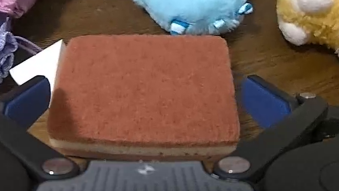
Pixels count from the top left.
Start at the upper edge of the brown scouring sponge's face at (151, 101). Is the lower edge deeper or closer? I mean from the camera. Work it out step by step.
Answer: Normal (right, down, forward): x=-0.03, y=-0.54, z=-0.84
Result: closer
